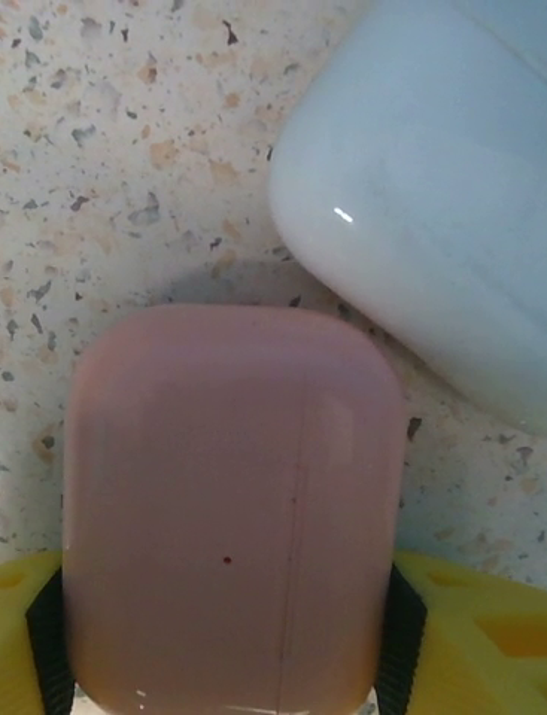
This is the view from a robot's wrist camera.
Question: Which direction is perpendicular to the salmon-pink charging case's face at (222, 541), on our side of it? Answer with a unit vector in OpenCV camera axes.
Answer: x=0.06, y=0.10, z=-0.99

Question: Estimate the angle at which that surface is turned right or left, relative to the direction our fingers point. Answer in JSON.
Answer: {"direction": "left", "degrees": 2}

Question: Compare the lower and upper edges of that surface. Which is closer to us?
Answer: upper

